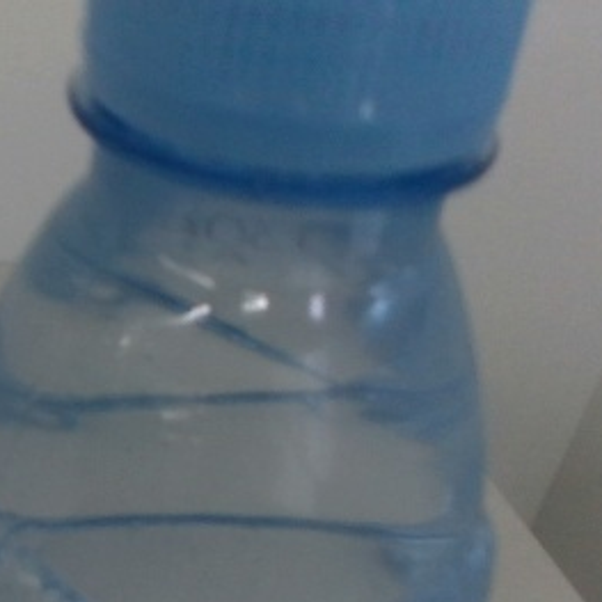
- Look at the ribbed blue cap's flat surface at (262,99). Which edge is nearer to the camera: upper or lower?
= the upper edge
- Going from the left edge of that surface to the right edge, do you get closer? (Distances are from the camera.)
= no
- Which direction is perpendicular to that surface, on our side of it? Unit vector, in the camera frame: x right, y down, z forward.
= x=0.18, y=0.42, z=-0.89
